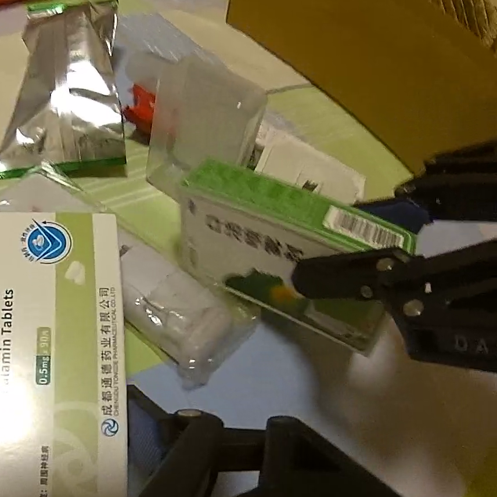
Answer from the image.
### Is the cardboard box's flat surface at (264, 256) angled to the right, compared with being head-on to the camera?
no

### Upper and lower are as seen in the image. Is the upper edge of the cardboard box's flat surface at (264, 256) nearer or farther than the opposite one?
nearer

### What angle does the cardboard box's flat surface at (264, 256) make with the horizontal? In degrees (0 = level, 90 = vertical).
87°

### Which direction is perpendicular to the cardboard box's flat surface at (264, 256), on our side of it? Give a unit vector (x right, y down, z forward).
[-0.41, 0.55, -0.73]

